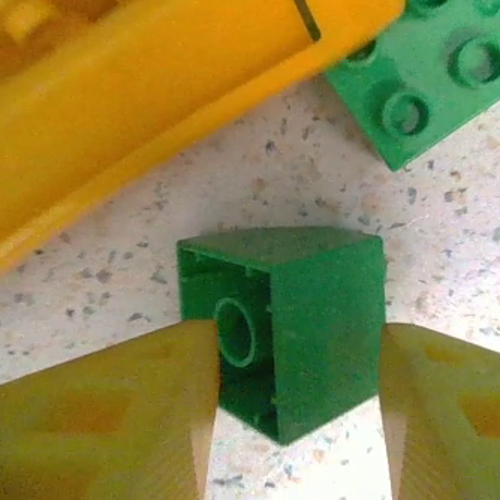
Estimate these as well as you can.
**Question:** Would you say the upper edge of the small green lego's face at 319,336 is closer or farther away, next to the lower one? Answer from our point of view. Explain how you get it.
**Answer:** Normal (right, down, forward): x=0.59, y=0.15, z=-0.79
Result: closer

